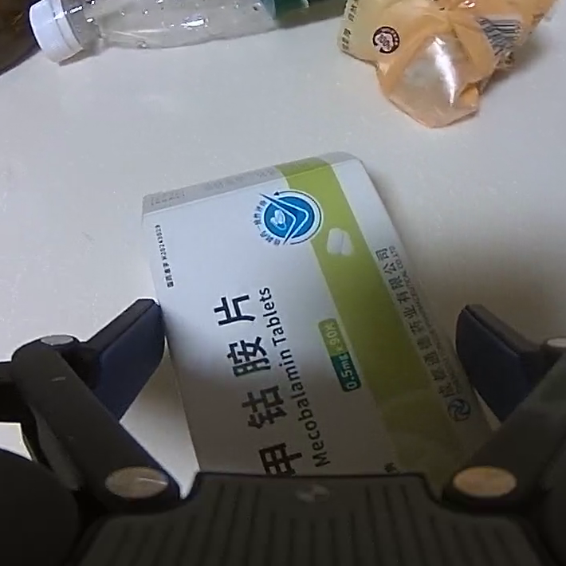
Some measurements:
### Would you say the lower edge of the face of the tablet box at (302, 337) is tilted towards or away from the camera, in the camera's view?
towards the camera

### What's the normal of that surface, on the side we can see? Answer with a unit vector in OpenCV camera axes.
x=-0.08, y=-0.45, z=-0.89

